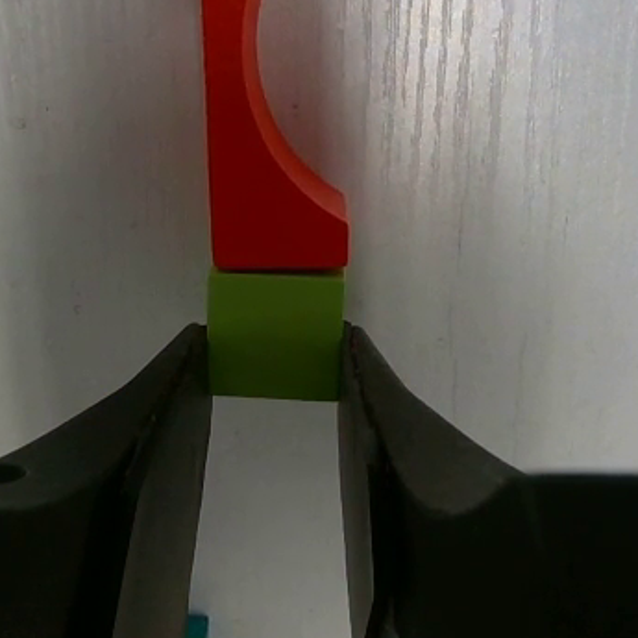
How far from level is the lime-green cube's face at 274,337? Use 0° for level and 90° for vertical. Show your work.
Normal (right, down, forward): (0.02, 0.33, -0.95)
Up: (0.00, 0.38, -0.93)
Result: 3°
